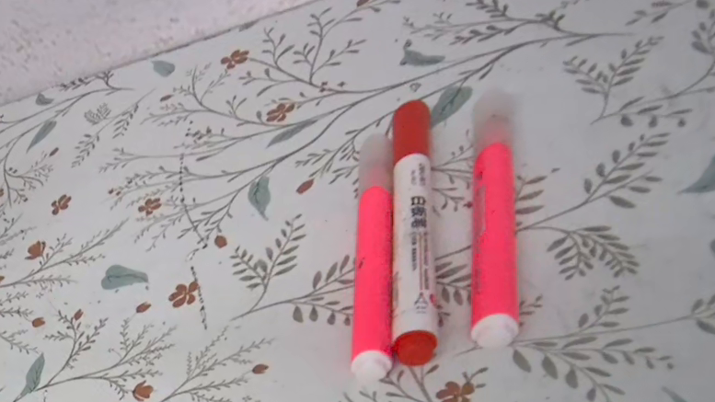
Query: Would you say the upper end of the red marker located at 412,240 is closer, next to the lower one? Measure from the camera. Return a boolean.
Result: false
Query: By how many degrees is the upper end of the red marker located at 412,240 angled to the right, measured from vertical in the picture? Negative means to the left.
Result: -2
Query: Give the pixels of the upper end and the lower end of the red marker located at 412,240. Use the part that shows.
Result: 408,102 and 415,366
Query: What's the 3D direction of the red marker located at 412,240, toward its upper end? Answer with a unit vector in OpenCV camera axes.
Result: (-0.04, -0.65, 0.76)
